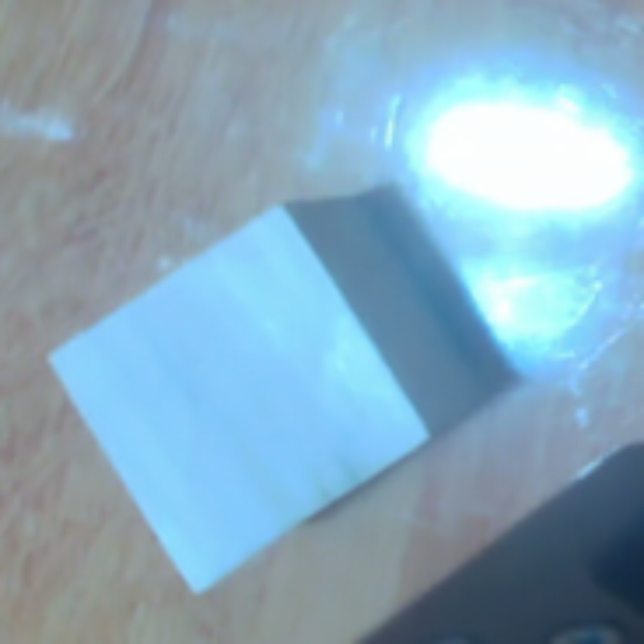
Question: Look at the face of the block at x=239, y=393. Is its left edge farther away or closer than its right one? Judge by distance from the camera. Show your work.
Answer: Normal (right, down, forward): (-0.28, 0.10, -0.96)
Result: Farther away

